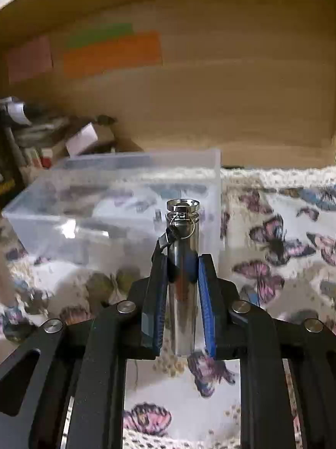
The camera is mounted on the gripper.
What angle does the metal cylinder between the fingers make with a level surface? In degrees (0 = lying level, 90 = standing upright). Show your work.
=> Ends: upper (186, 198); lower (182, 355)
Axis, lower to upper (right, down, forward): (0.02, -1.00, -0.05)
Up: (-0.12, -0.76, -0.64)
Result: 52 degrees
